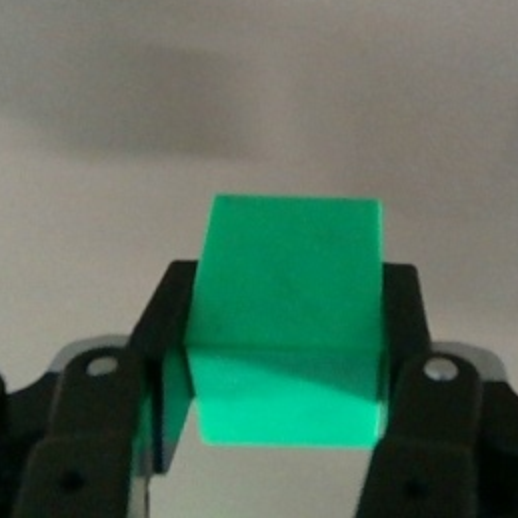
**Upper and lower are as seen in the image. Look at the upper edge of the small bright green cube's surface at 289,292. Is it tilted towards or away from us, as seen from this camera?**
away

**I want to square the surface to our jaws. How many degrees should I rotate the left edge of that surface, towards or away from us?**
0°

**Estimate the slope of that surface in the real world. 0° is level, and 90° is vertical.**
88°

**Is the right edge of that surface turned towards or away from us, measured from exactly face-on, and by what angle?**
5° towards

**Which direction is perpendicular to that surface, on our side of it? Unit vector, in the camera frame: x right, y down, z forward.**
[-0.09, -0.68, -0.73]

